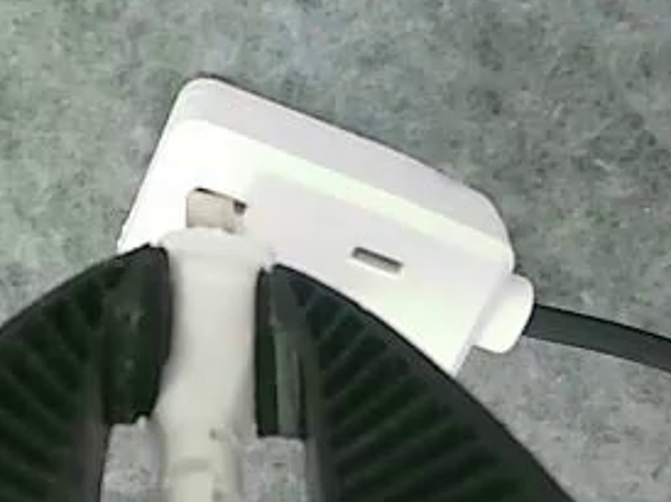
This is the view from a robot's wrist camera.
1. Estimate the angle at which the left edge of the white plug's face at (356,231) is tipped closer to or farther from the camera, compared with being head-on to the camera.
Farther from the camera by 3°
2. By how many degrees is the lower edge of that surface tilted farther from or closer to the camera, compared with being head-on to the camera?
Farther from the camera by 27°
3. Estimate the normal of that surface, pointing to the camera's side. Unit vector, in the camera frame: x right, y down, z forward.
x=-0.06, y=0.47, z=-0.88
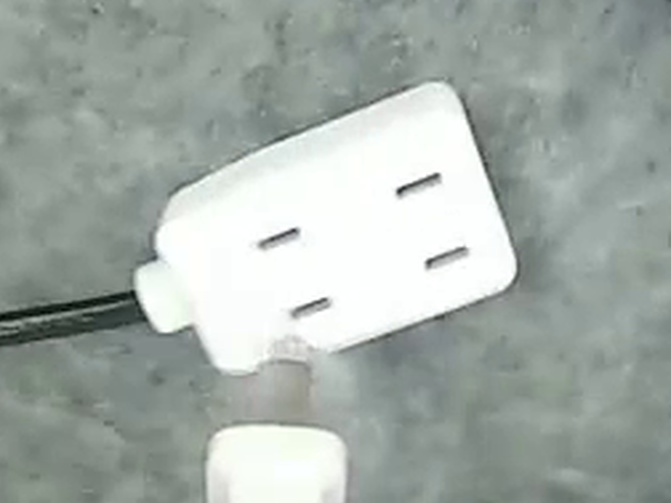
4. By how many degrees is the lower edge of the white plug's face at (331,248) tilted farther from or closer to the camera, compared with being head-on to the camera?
Farther from the camera by 22°
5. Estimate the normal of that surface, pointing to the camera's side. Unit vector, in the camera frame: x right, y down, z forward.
x=0.04, y=0.37, z=-0.93
